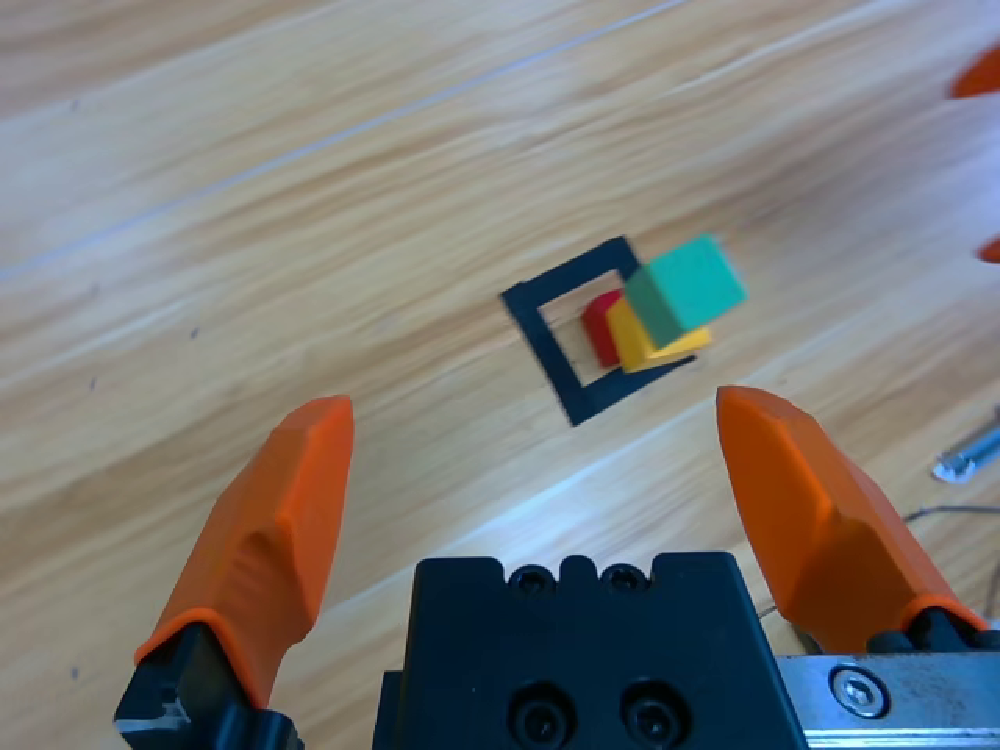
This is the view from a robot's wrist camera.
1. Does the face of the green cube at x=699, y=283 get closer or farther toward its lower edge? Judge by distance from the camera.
Closer
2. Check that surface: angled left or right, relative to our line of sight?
Right
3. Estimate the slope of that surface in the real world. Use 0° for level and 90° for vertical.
1°
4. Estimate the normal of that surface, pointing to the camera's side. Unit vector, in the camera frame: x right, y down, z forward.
[0.10, -0.20, -0.98]
